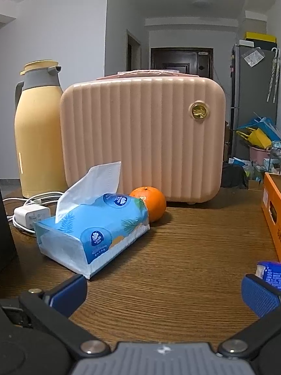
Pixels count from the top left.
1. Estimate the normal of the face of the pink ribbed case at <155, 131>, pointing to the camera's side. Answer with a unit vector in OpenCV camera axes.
x=-0.19, y=0.32, z=-0.93
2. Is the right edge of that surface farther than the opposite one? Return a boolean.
false
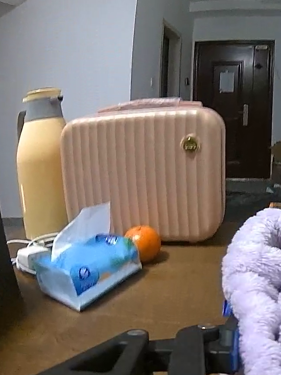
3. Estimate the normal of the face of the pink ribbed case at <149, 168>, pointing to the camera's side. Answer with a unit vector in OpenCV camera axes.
x=-0.32, y=0.21, z=-0.93
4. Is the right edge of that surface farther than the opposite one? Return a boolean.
false
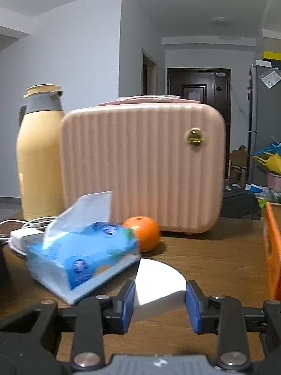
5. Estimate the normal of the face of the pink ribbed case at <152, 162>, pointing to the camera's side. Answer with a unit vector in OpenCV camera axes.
x=-0.26, y=0.22, z=-0.94
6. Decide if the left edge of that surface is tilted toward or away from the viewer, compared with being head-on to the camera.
away
